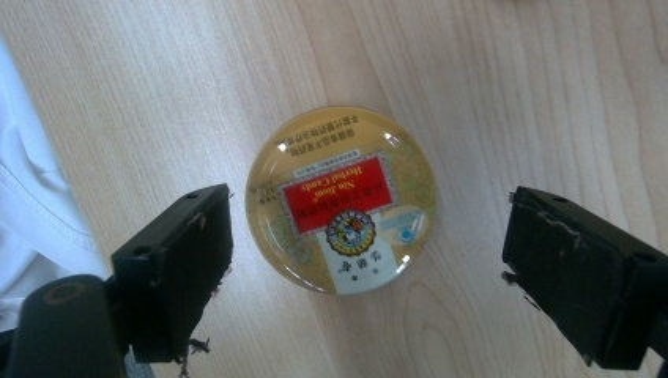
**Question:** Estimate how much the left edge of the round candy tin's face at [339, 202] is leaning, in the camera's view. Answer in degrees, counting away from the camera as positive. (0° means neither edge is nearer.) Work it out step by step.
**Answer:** Normal (right, down, forward): (0.02, 0.13, -0.99)
Result: -2

